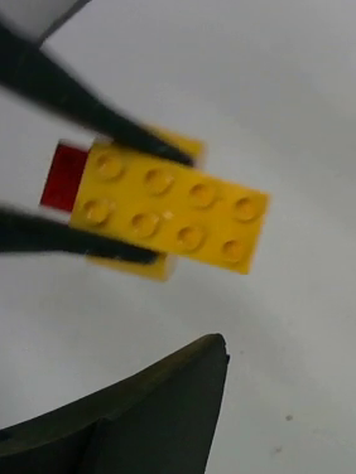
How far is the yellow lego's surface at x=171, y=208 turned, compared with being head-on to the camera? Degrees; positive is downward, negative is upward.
-4
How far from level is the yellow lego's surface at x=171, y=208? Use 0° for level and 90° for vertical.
29 degrees.
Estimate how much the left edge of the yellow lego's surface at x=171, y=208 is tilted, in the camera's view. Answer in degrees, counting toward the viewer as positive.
-10
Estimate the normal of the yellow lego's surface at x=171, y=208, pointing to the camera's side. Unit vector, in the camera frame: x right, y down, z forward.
x=-0.16, y=-0.02, z=-0.99
